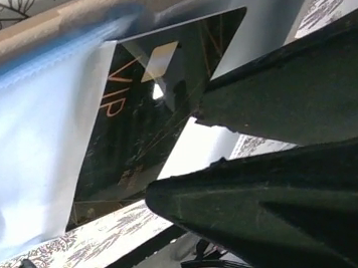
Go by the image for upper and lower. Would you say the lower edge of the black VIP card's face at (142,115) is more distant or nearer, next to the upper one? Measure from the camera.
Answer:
more distant
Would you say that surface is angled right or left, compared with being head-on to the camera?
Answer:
right
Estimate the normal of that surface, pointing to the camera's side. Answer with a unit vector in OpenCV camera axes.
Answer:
x=0.66, y=0.63, z=-0.41
